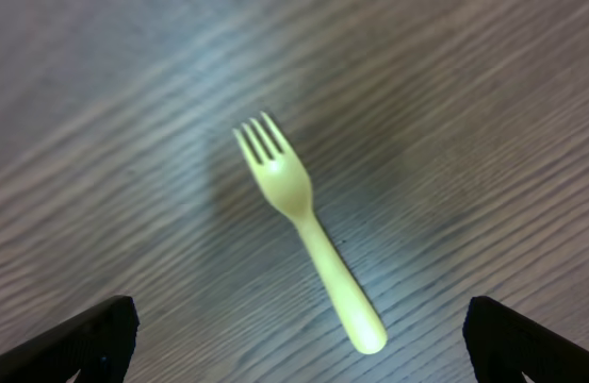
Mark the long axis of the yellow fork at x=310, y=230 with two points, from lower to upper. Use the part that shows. x=377, y=351 and x=249, y=120
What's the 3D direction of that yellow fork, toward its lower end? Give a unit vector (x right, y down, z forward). (0.46, 0.85, 0.26)
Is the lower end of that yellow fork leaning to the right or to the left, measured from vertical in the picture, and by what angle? to the right by 29°
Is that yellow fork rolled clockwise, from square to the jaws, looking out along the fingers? no
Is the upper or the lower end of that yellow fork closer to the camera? the upper end
